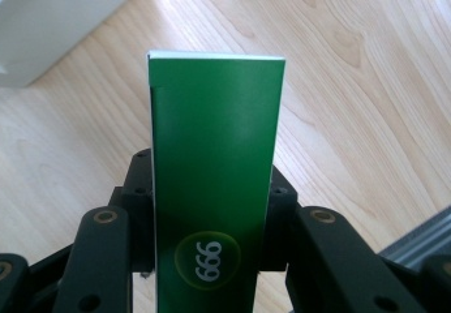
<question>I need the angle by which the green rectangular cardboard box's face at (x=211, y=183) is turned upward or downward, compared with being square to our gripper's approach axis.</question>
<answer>0°</answer>
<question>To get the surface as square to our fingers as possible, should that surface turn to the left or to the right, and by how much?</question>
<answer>0°</answer>
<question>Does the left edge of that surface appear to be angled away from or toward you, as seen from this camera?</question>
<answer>Toward</answer>
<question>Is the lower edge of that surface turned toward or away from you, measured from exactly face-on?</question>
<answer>Away</answer>
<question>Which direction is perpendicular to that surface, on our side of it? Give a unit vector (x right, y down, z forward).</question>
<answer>x=0.18, y=0.32, z=-0.93</answer>
